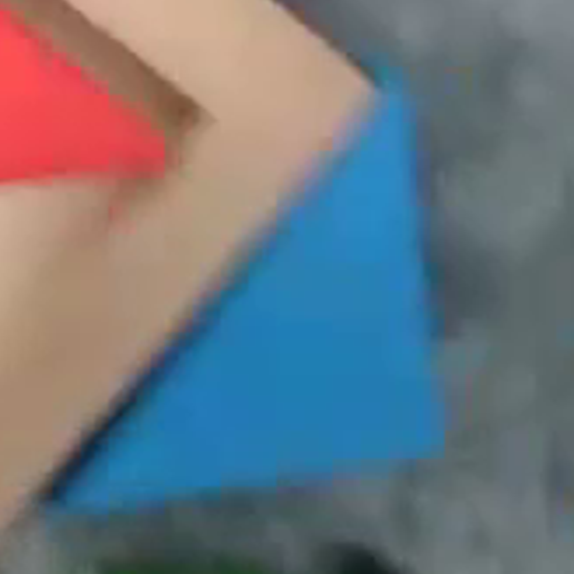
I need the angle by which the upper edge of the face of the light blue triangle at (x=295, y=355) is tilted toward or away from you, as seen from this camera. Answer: toward by 22 degrees
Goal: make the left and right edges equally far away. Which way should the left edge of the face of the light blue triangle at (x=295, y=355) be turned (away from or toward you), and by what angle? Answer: turn it away from me by 12 degrees
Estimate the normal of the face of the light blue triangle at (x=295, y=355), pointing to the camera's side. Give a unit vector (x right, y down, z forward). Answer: (0.19, 0.33, -0.92)
